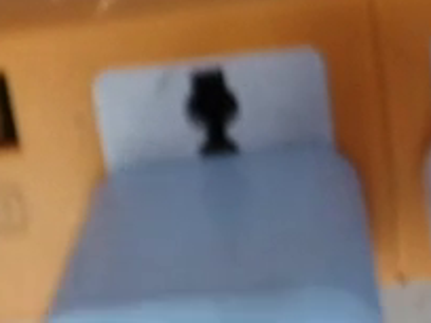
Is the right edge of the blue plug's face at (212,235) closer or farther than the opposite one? Closer.
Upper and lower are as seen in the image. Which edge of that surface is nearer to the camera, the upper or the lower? The lower edge.
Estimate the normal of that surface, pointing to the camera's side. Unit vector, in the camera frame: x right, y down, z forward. (-0.14, -0.90, -0.42)
